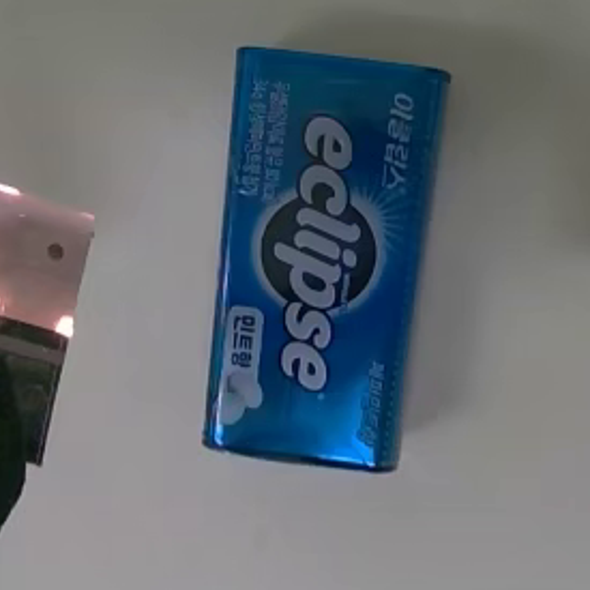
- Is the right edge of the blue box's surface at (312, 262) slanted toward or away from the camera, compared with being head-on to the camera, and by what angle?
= toward by 6 deg
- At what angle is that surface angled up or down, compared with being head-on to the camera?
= down by 4 deg
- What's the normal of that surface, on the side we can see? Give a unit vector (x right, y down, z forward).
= x=-0.12, y=0.11, z=-0.99
